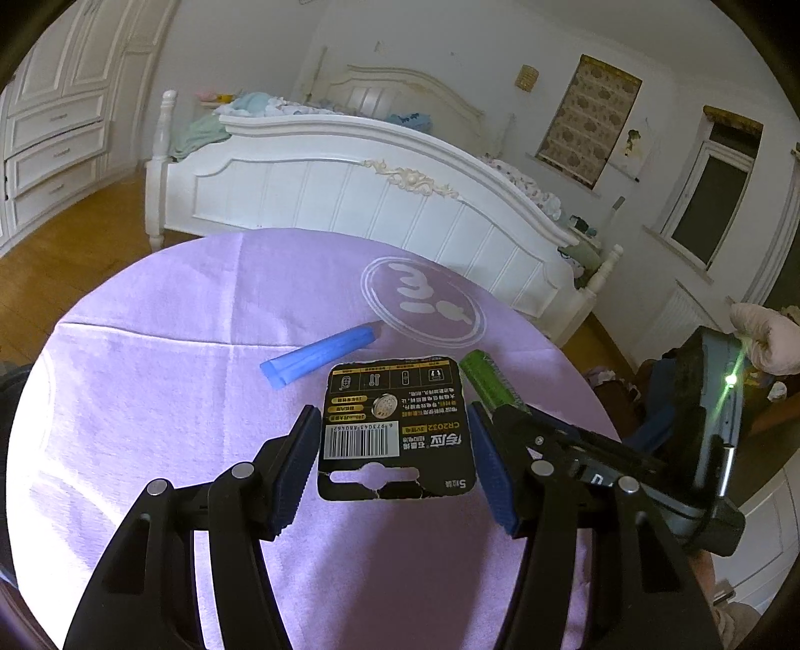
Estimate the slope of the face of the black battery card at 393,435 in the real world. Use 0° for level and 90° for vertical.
31°
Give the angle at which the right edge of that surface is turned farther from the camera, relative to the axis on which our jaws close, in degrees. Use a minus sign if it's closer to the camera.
-11
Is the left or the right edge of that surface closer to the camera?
Right
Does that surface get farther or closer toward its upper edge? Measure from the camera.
Farther
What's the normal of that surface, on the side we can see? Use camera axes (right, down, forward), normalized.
x=-0.16, y=-0.69, z=-0.70
